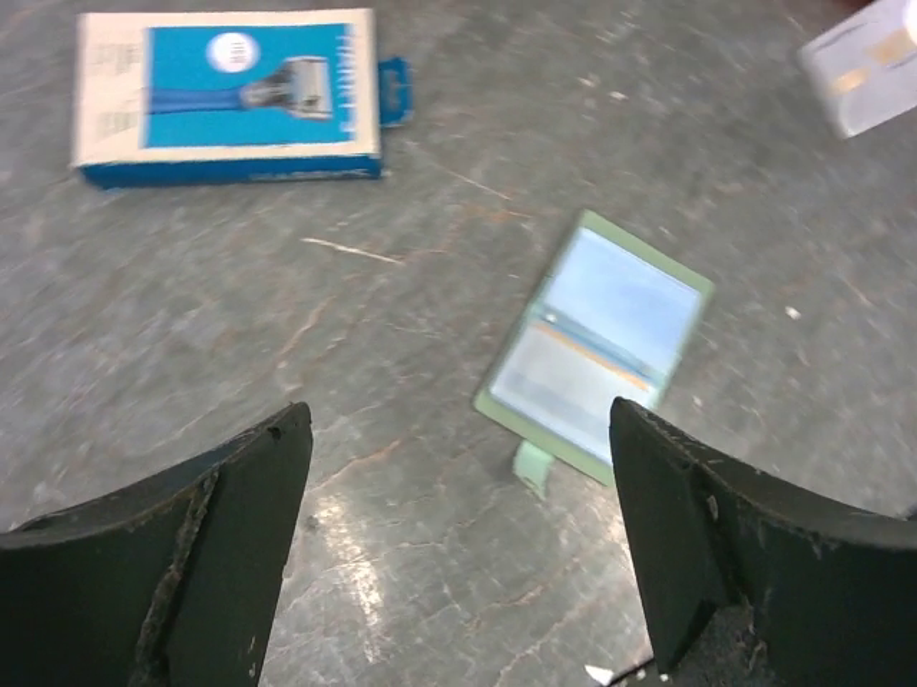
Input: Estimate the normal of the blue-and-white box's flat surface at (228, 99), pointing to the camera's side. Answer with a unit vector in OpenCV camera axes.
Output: [0.06, -0.21, -0.98]
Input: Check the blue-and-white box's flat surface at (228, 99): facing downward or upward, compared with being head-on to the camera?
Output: up
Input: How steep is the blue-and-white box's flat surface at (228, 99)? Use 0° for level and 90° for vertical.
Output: 1 deg
